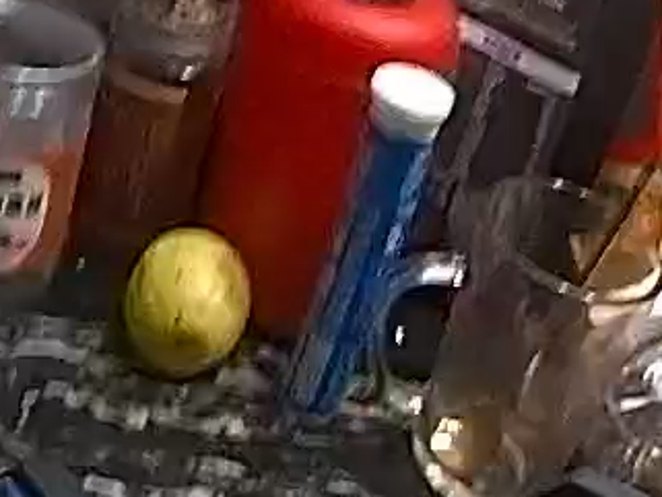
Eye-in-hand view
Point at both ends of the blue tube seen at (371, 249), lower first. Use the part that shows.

(308, 425) and (422, 69)

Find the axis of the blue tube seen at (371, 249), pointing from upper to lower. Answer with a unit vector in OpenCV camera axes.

x=-0.27, y=0.83, z=0.48

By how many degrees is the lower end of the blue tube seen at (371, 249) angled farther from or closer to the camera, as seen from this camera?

29° farther from the camera

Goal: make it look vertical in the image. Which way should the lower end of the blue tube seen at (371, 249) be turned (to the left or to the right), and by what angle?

Turn it 18° to the right

